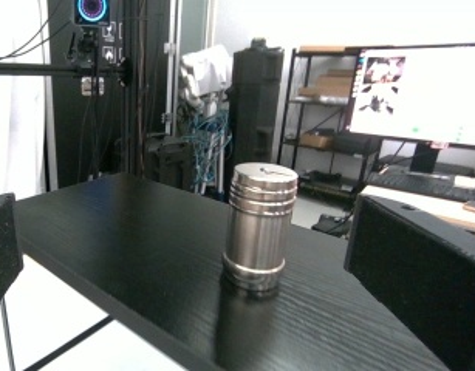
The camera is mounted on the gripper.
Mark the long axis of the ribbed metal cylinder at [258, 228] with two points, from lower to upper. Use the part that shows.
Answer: [246, 294] and [269, 163]
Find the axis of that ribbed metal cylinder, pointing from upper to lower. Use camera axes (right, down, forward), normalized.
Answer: x=-0.13, y=0.95, z=0.28
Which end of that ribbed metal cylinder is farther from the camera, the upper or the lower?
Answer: Lower.
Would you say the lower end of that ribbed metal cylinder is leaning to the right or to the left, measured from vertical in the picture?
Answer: Left.
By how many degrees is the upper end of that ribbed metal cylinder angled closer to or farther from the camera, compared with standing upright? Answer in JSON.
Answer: {"direction": "none", "degrees": 0}
